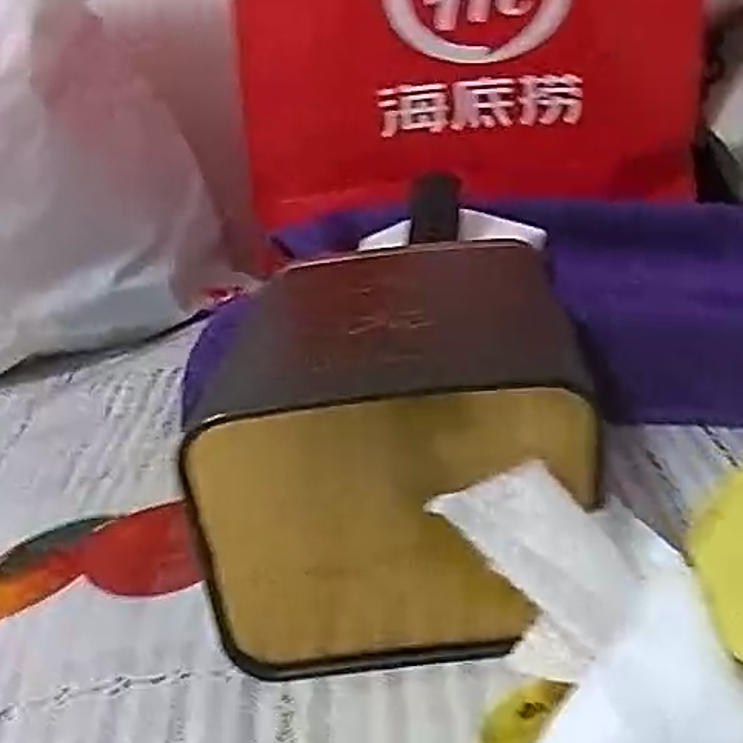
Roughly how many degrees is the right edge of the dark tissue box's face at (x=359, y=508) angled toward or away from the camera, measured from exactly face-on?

toward by 3°

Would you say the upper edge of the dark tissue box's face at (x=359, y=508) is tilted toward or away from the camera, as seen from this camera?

toward

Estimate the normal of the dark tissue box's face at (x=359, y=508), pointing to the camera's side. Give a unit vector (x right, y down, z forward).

[-0.05, 0.36, -0.93]

